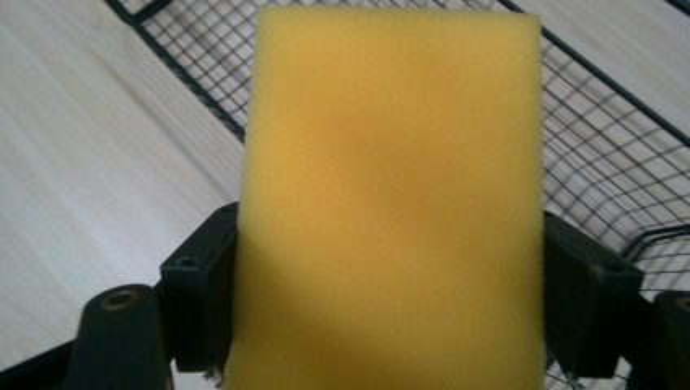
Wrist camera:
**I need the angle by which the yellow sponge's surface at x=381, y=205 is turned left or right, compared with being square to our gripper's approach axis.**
2° left

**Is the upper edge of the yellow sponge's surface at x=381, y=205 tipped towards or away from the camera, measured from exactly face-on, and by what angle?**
1° away from the camera

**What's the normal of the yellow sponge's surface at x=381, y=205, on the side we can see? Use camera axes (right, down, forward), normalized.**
x=-0.02, y=-0.04, z=-1.00

